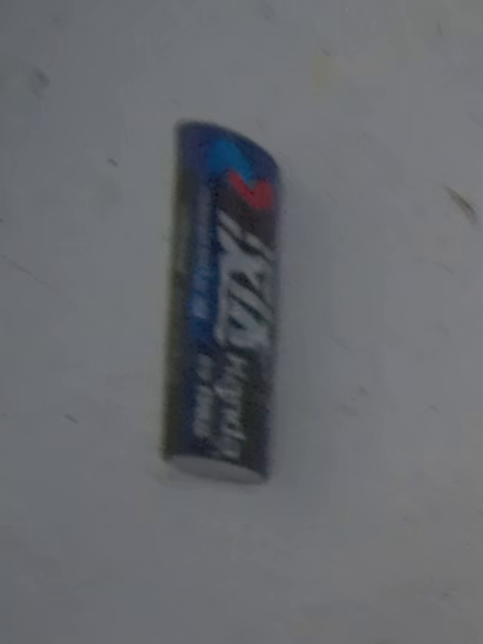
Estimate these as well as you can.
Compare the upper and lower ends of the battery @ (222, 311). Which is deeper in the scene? the upper end
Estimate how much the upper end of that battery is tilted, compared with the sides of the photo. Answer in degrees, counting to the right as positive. 3
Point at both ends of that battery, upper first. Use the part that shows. (231, 131) and (213, 478)
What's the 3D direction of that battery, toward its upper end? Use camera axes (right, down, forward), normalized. x=0.17, y=-0.92, z=0.36
